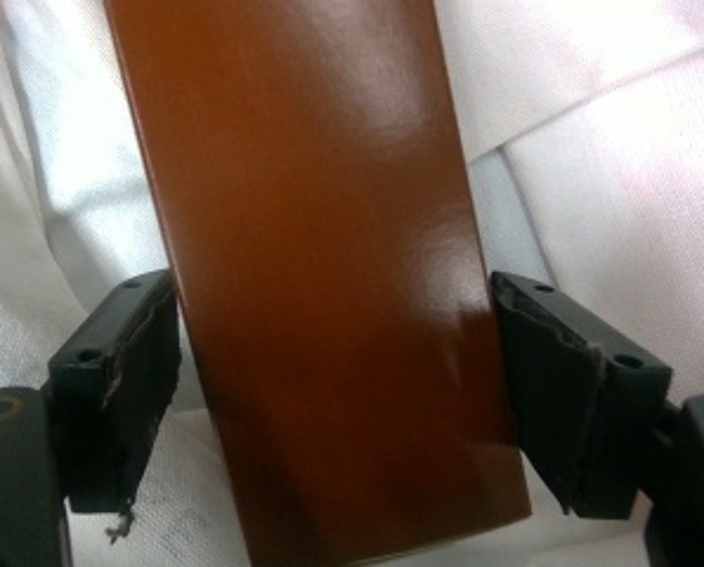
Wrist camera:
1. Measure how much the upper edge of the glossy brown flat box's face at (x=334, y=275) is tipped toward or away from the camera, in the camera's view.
4 degrees toward
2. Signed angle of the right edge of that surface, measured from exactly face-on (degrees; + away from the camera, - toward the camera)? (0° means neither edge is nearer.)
6
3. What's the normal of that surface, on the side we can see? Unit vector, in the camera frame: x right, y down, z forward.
[0.14, 0.08, -0.99]
